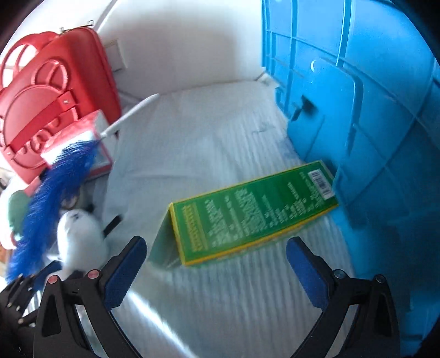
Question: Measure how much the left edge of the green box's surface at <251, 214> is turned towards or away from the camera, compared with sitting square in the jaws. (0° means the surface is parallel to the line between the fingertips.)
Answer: 1° towards

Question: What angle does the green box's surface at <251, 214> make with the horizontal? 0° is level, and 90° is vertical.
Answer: 5°

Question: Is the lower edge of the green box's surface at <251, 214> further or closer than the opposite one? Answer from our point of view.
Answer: closer

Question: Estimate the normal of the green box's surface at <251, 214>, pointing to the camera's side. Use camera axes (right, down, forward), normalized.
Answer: x=0.03, y=-0.54, z=-0.84

